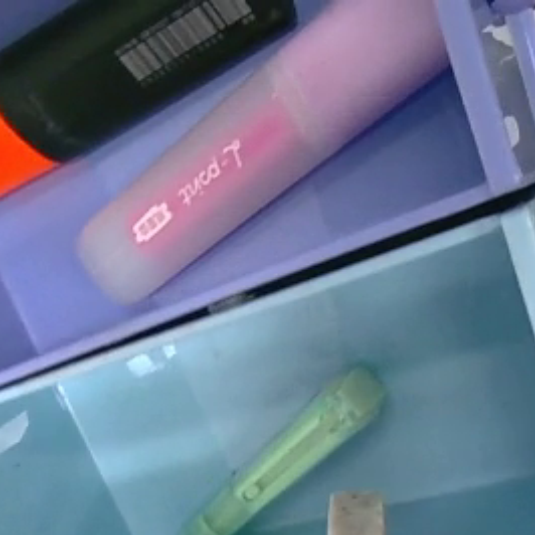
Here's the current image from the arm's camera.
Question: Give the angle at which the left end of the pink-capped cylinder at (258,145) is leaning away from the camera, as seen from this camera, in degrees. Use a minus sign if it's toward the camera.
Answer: 27

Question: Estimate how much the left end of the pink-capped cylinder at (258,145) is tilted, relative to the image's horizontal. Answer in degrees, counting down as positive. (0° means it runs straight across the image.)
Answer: 39

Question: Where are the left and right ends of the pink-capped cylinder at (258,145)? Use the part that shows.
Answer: (95,280) and (434,2)

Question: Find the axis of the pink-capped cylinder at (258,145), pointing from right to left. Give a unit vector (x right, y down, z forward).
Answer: x=-0.71, y=0.50, z=0.50

